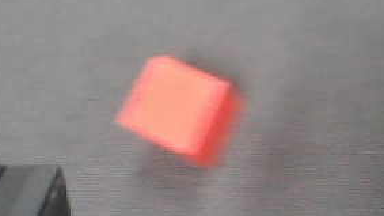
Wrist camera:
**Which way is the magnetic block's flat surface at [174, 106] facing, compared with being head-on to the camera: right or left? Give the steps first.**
Normal (right, down, forward): (-0.29, -0.31, -0.90)
Result: Left.

